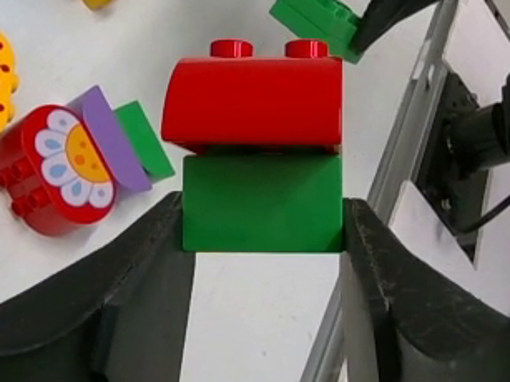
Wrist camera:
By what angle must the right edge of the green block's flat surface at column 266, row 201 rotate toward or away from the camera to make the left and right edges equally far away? Turn it away from the camera by 5°
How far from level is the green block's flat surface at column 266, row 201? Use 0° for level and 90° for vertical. 52°
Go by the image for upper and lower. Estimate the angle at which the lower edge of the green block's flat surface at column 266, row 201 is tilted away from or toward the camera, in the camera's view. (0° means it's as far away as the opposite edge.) Toward the camera by 2°
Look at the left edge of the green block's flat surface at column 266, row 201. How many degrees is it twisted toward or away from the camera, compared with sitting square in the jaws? Away from the camera by 3°
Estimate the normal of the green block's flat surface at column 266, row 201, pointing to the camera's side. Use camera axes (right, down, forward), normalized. (-0.11, -0.05, -0.99)
